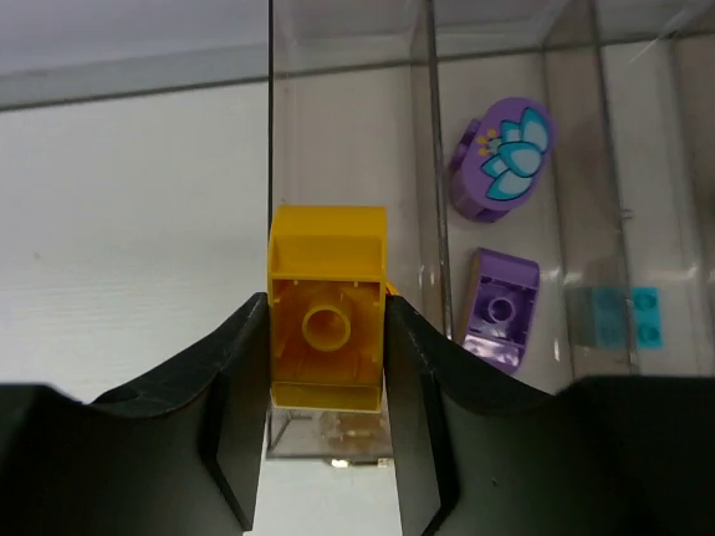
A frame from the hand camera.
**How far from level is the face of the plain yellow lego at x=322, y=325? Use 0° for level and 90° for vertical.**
10°

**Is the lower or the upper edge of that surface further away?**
lower

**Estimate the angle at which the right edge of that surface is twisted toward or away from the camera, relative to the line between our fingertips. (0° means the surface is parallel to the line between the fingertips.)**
4° toward

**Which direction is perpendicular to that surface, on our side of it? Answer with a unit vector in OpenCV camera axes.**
x=-0.02, y=0.07, z=-1.00

